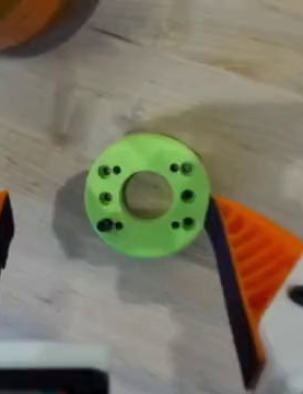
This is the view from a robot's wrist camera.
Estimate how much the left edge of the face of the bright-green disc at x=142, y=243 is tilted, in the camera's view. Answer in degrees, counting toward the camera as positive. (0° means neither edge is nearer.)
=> -4
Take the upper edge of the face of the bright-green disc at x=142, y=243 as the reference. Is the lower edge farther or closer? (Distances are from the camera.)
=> Farther
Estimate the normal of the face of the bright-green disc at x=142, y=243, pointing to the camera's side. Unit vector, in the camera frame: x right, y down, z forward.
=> (-0.04, 0.09, -0.99)
